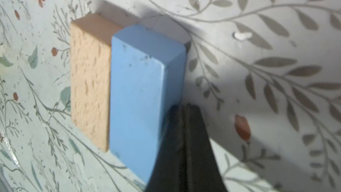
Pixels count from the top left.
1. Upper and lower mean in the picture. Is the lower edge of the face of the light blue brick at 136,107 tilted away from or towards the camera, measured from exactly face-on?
away
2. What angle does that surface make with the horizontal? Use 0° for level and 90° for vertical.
1 degree
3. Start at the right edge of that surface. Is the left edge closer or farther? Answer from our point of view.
farther
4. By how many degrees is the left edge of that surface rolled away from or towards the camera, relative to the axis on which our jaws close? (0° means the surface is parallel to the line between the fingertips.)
away by 31 degrees
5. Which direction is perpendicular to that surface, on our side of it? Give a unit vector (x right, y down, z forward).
(-0.56, 0.50, -0.66)
